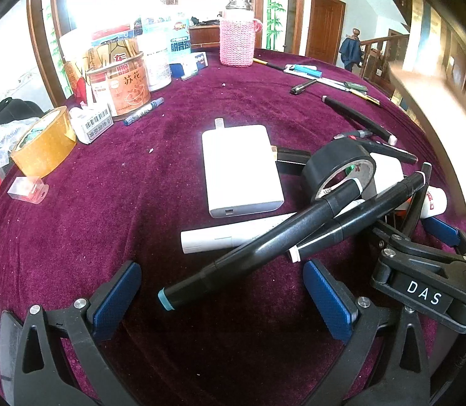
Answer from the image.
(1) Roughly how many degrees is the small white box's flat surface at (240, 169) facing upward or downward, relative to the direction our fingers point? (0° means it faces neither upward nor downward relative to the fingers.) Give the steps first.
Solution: Normal (right, down, forward): x=0.04, y=-0.28, z=-0.96
Fingers: x=-0.07, y=-0.25, z=0.96
Result: upward by 31°
